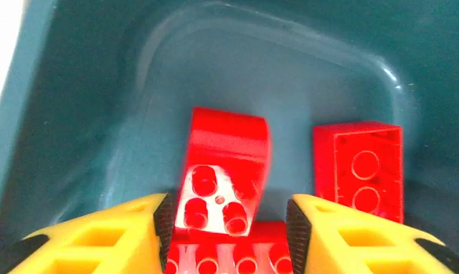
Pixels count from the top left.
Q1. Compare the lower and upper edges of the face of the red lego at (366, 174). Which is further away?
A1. the lower edge

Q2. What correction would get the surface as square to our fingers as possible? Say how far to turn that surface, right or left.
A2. turn it 5° left

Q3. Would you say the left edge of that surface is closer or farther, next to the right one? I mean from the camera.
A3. closer

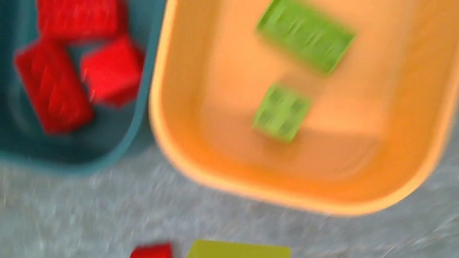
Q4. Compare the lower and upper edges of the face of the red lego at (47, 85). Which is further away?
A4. the upper edge

